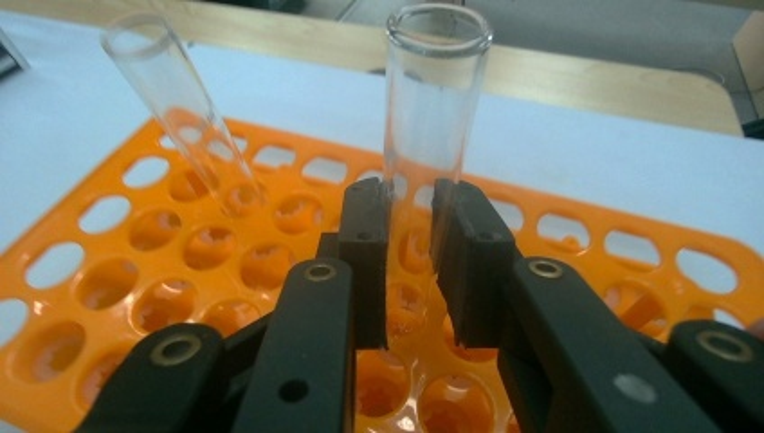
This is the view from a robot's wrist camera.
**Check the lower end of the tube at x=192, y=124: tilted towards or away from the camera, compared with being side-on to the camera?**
Away.

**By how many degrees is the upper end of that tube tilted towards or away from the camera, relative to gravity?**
6 degrees towards.

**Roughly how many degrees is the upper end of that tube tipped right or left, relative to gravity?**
5 degrees left.

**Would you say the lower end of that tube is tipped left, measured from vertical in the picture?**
Nope.

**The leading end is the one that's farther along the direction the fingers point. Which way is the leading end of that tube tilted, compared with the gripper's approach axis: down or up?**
Down.

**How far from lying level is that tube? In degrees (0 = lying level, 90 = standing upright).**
82 degrees.

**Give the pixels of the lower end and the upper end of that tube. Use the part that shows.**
x=248, y=212 and x=124, y=17

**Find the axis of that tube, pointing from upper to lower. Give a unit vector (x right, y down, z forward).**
x=0.03, y=0.49, z=0.87

